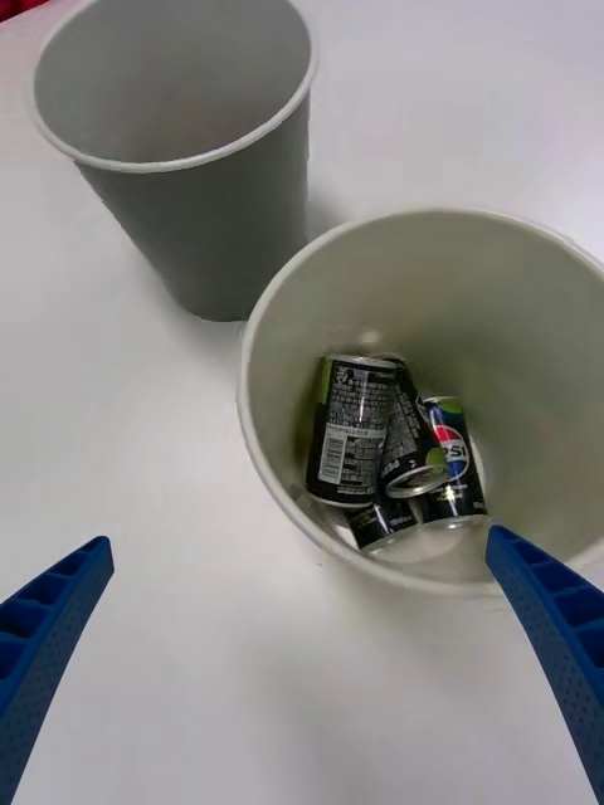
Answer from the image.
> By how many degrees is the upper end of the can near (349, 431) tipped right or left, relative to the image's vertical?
right by 8°
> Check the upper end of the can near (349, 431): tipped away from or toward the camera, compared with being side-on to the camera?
toward
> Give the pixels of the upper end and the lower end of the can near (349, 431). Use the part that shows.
(359, 356) and (339, 506)
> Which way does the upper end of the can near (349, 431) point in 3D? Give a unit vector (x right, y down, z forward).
x=0.12, y=-0.99, z=-0.12
